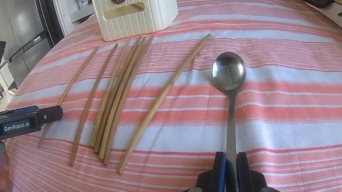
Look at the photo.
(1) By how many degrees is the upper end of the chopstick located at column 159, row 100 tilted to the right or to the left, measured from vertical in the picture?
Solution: Right by 33 degrees.
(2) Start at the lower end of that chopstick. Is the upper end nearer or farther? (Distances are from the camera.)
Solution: Farther.
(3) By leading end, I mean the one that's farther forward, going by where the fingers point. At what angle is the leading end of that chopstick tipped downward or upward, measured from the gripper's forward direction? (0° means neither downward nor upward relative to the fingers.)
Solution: Up by 33 degrees.
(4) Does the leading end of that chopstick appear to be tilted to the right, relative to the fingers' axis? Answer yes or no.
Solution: Yes.
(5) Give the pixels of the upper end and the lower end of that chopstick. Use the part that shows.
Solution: column 209, row 33 and column 118, row 172
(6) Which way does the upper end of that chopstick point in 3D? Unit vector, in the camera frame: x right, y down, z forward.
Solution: [0.44, -0.67, 0.60]
